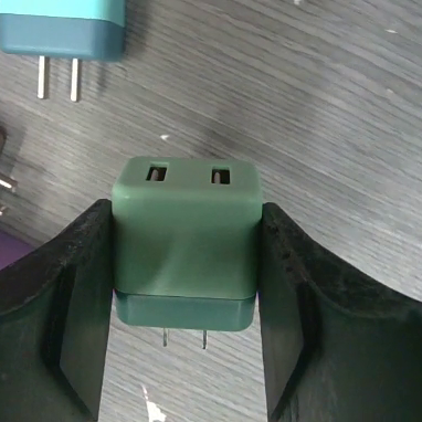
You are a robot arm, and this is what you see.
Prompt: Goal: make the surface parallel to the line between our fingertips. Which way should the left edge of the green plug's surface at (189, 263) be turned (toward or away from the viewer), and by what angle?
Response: Turn it 4° toward the viewer

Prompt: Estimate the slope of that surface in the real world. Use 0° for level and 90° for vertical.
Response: 9°

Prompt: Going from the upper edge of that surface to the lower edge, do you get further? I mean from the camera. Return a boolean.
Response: True

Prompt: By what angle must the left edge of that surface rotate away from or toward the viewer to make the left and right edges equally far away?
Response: Turn it 5° toward the viewer

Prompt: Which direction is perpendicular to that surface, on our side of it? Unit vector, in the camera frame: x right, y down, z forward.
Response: [-0.03, 0.43, -0.90]

